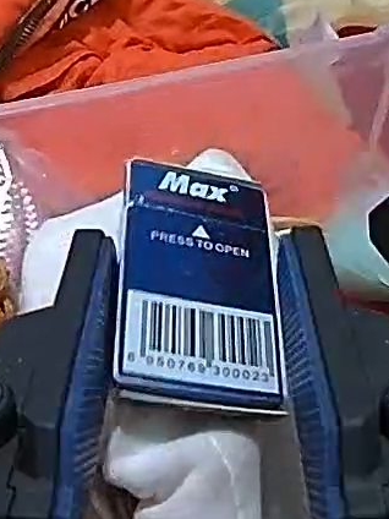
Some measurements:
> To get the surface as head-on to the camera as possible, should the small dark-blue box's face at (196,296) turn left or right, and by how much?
turn it left by 21°
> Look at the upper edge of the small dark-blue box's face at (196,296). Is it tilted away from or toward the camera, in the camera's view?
away
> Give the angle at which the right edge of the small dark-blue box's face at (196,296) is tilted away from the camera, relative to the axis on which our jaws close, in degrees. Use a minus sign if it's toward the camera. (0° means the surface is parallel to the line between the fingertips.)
17
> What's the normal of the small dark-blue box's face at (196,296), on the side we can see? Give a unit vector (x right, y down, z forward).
[0.30, -0.55, -0.78]
